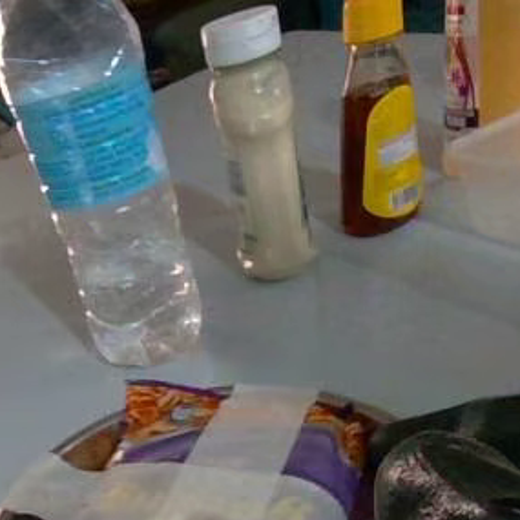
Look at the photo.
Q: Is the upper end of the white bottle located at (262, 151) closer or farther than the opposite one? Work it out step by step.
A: Ends: upper (238, 12); lower (283, 278)
Axis, lower to upper (right, down, forward): x=-0.19, y=-0.93, z=-0.31
Result: Closer.
